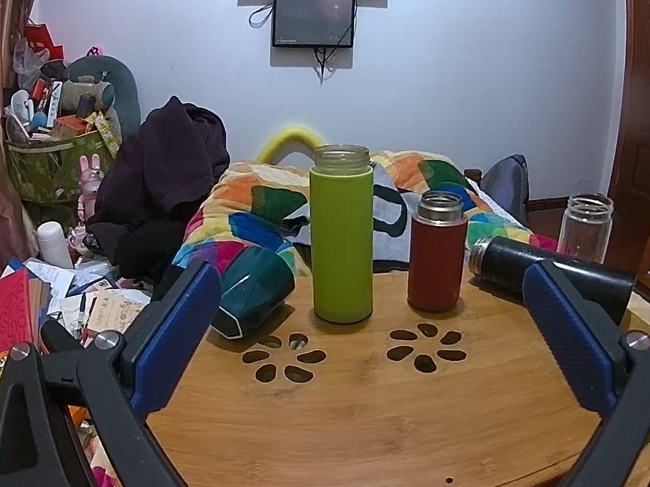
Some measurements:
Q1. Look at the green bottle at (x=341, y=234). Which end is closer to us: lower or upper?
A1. Upper

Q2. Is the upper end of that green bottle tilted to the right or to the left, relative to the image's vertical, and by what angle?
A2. Left by 1 degree

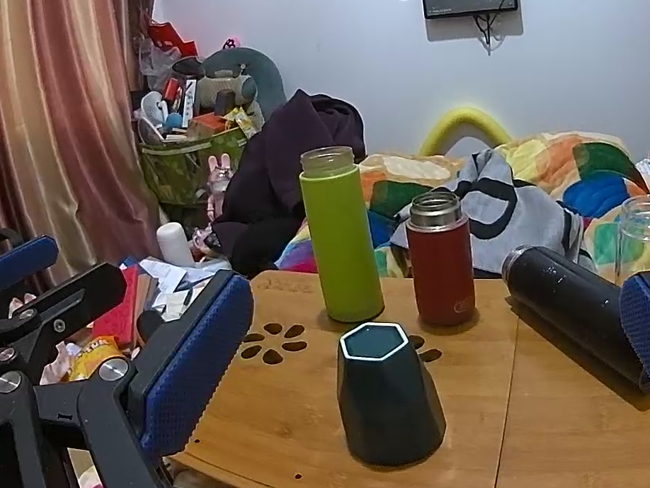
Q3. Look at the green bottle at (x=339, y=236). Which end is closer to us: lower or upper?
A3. Upper

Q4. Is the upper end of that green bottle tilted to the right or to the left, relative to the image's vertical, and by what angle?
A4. Left by 12 degrees

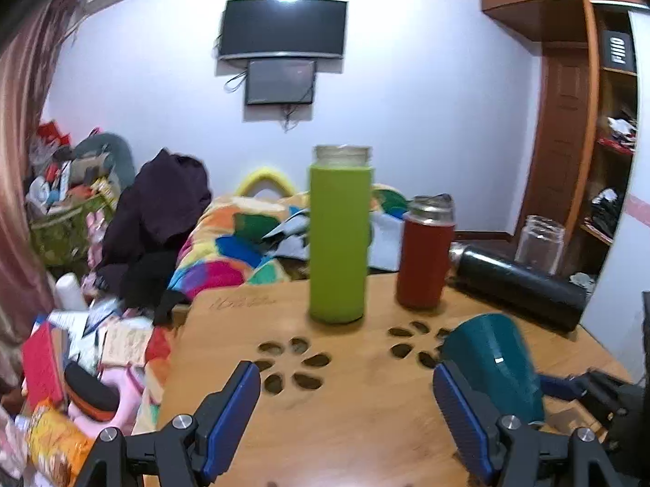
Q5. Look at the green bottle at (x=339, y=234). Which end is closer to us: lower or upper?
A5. Upper

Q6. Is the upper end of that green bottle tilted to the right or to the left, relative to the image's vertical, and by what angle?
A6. Right by 2 degrees

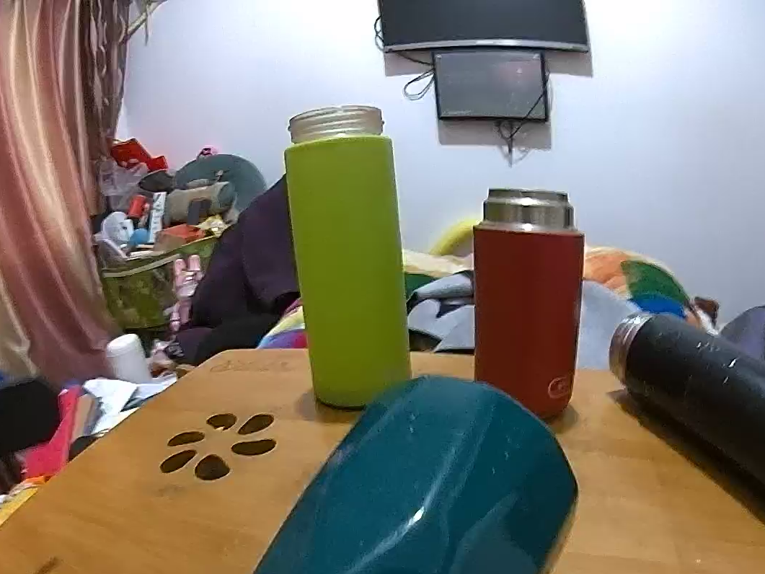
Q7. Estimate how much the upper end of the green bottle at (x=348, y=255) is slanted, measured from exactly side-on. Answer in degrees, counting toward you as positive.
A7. 7

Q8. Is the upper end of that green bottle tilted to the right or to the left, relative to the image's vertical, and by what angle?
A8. Left by 4 degrees

